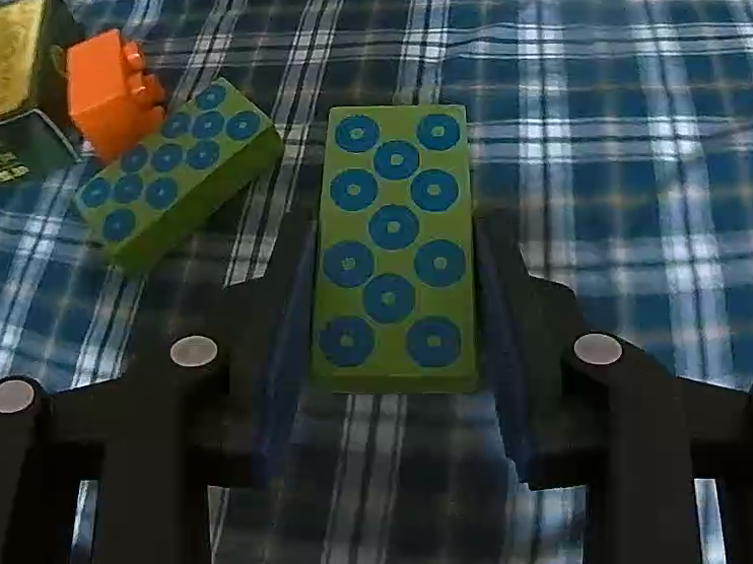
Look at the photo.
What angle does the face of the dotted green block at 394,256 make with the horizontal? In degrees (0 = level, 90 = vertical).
6 degrees
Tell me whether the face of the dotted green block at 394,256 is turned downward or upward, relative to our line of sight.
Upward
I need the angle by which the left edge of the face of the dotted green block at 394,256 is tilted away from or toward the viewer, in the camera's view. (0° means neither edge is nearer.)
Away from the viewer by 4 degrees
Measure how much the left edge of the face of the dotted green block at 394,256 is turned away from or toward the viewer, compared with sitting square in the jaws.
Away from the viewer by 3 degrees
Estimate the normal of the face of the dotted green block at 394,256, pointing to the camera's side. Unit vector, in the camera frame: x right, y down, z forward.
x=-0.09, y=-0.31, z=-0.94
